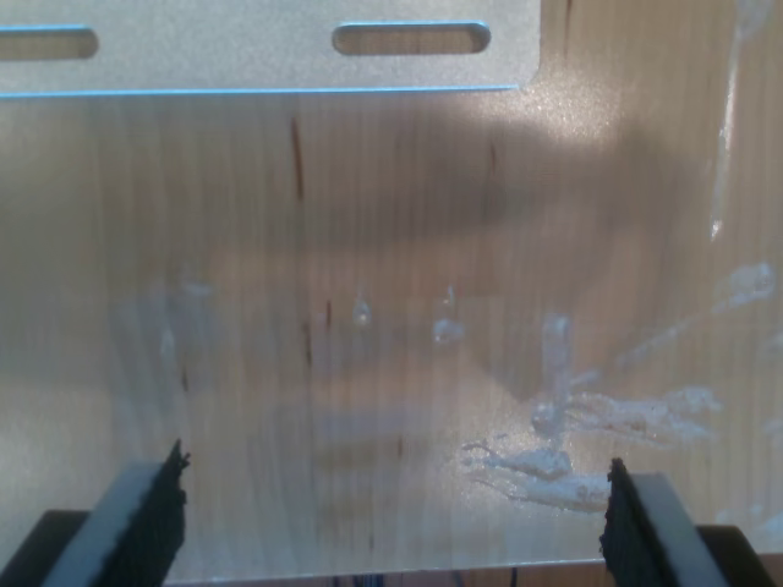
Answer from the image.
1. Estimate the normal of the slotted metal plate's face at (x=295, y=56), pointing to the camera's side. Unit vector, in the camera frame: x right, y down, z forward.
(0.08, 0.21, -0.97)
